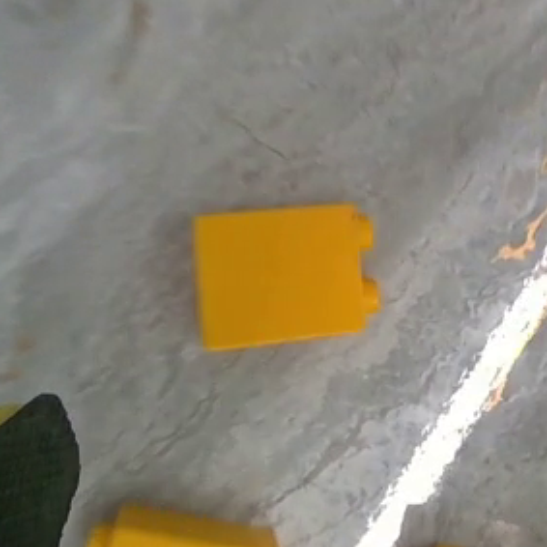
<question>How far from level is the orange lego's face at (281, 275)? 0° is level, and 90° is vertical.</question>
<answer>0 degrees.</answer>
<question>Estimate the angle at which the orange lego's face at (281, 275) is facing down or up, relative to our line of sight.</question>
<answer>Down by 3 degrees.</answer>
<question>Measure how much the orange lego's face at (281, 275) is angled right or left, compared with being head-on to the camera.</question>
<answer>Right by 5 degrees.</answer>
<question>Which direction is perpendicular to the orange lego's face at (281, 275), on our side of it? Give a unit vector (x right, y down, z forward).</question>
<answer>x=0.07, y=0.05, z=-1.00</answer>
